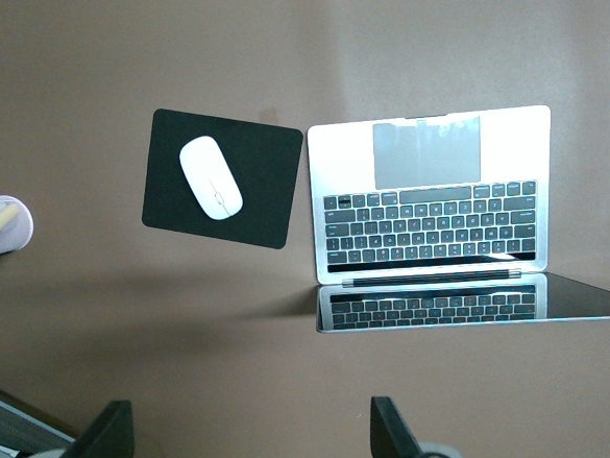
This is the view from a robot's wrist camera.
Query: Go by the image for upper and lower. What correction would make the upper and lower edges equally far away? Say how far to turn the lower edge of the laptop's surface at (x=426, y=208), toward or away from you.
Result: turn it 2° toward me
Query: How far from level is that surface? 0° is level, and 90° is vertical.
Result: 0°
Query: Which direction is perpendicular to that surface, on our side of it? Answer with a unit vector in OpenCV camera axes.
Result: [-0.02, 0.08, -1.00]
